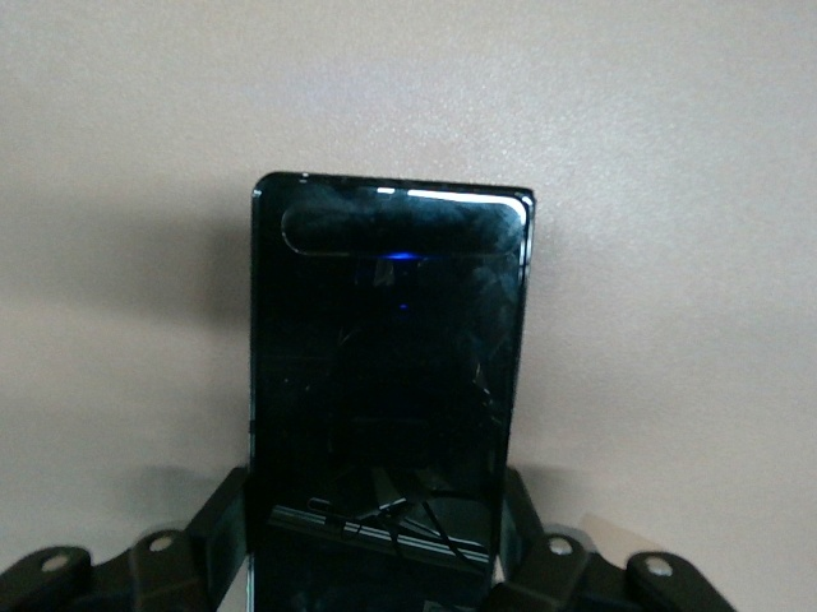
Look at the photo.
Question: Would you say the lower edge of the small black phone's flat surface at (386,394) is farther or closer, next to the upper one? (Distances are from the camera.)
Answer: farther

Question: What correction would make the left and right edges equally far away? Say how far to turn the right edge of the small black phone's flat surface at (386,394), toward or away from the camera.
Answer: turn it 6° away from the camera

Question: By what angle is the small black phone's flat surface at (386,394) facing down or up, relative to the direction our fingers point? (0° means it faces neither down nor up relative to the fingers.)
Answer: 4° down

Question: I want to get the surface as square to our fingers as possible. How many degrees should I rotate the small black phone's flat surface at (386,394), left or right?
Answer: turn it 3° right

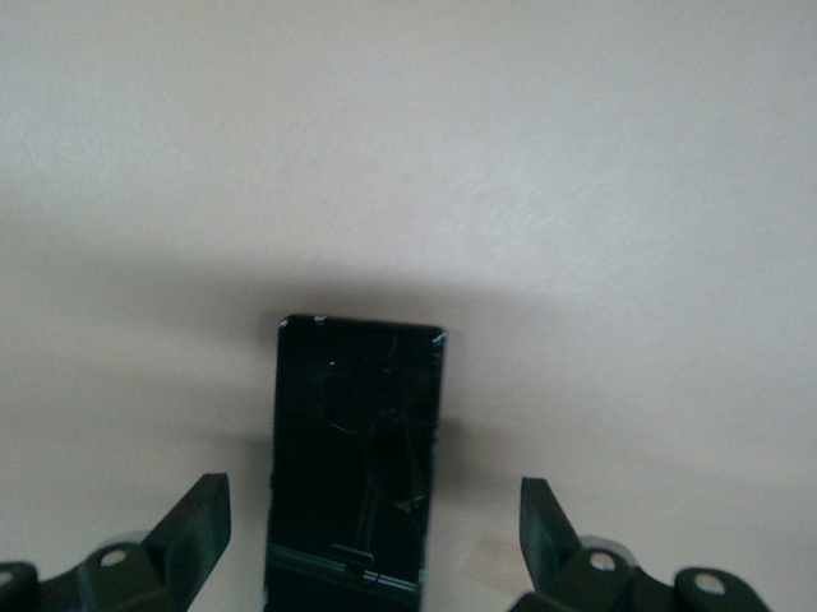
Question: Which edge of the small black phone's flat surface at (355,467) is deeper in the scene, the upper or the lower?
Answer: the lower edge

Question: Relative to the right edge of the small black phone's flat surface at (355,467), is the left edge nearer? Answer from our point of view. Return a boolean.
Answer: false

